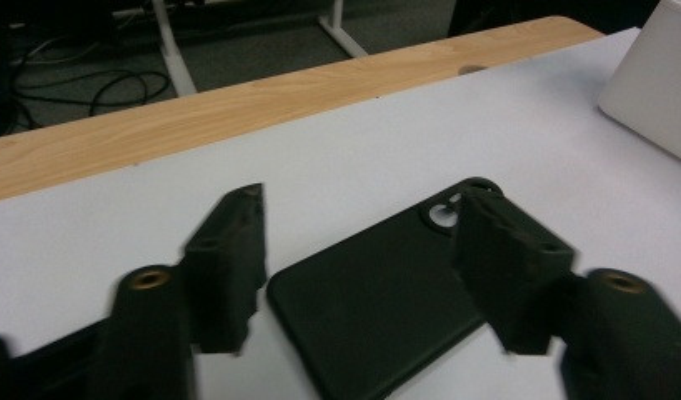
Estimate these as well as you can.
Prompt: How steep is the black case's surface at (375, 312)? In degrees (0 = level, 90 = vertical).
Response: 1°

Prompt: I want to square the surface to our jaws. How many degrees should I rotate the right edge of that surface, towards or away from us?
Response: Turn it towards us by 4°

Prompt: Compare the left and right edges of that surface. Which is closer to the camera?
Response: Left

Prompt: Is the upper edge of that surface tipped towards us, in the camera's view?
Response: No

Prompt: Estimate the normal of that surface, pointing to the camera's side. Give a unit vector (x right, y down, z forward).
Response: x=0.11, y=-0.64, z=-0.76

